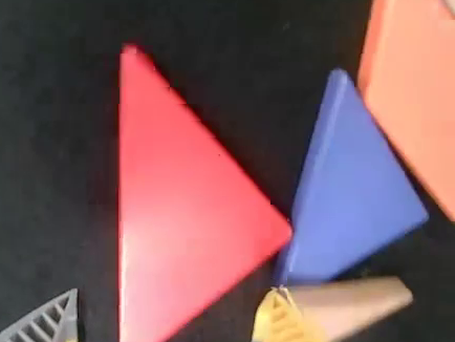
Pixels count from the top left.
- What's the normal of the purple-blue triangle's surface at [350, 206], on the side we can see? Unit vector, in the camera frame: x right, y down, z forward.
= (0.24, 0.33, -0.91)
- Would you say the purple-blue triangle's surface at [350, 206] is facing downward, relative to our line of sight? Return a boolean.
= true
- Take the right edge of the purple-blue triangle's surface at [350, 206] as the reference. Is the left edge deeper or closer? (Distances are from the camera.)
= closer
